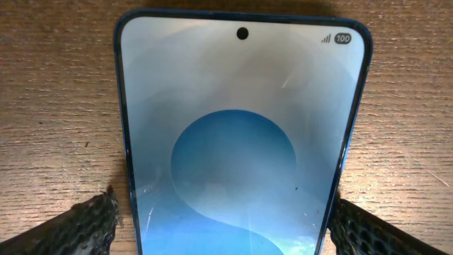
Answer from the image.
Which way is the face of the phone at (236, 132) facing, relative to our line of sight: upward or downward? Down.
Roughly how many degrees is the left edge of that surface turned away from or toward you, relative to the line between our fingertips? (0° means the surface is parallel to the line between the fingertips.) 1° away.
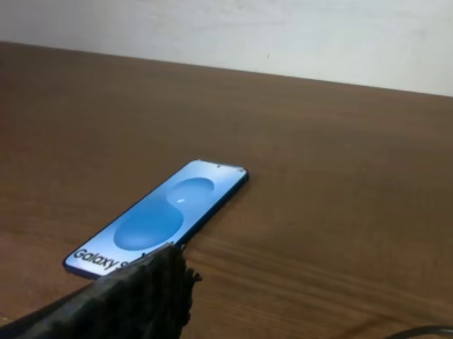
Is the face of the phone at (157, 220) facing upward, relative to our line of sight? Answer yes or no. Yes.
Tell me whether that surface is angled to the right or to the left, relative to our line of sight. Left.
